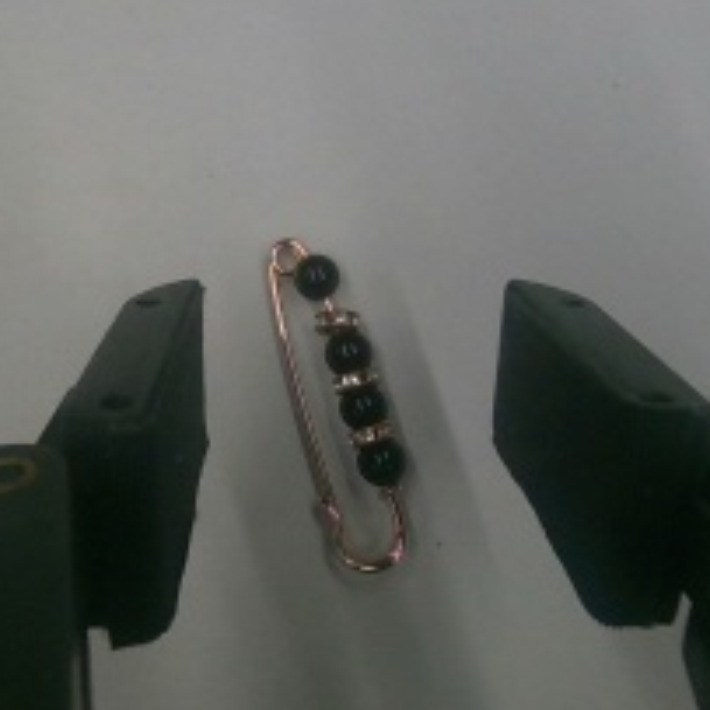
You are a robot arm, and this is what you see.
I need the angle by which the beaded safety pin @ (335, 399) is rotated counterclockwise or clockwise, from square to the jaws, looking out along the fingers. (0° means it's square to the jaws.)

17 degrees counterclockwise

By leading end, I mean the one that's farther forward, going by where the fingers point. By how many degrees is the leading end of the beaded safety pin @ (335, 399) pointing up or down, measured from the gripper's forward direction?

59 degrees up

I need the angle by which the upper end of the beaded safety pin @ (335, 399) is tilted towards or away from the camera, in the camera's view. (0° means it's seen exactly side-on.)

4 degrees away

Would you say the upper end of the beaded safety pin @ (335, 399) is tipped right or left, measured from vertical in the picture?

left

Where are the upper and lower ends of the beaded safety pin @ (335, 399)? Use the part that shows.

(290, 238) and (382, 570)

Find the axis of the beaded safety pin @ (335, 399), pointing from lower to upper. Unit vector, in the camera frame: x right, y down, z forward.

[-0.27, -0.96, 0.11]

